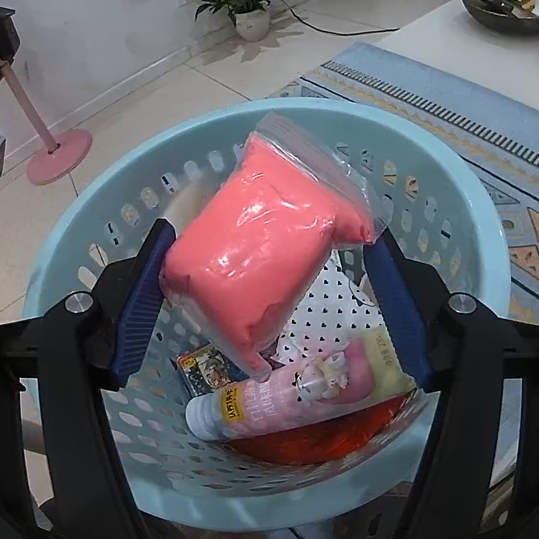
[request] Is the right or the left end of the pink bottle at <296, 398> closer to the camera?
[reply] Right.
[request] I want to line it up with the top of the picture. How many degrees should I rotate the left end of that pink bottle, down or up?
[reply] Turn it 17 degrees up.
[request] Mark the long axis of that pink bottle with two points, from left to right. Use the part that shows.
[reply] <187, 424> and <402, 357>
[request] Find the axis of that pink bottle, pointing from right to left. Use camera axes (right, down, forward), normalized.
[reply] (-0.83, 0.41, 0.37)
